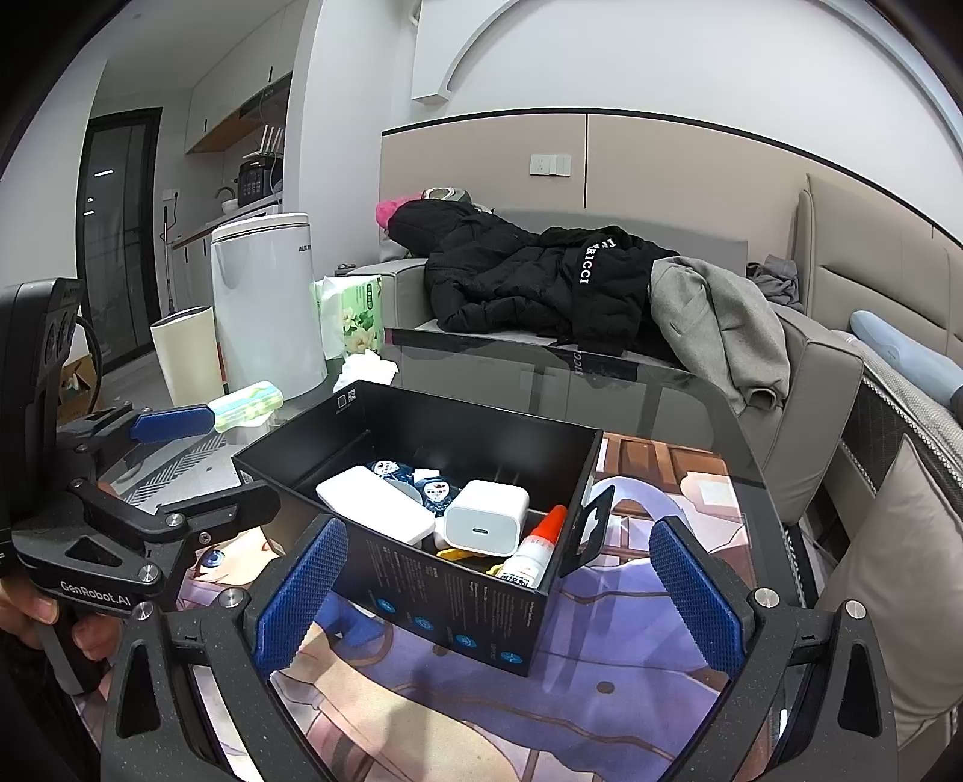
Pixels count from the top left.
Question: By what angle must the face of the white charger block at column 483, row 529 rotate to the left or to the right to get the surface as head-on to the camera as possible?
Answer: turn it right by 14 deg

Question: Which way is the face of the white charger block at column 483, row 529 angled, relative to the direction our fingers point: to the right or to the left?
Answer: left

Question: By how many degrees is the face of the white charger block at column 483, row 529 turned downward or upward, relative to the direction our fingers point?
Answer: up by 12 deg

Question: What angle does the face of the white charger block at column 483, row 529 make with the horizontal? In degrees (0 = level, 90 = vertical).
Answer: 66 deg

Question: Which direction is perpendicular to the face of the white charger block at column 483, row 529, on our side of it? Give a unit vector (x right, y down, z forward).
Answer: x=-0.23, y=-0.02, z=-0.97

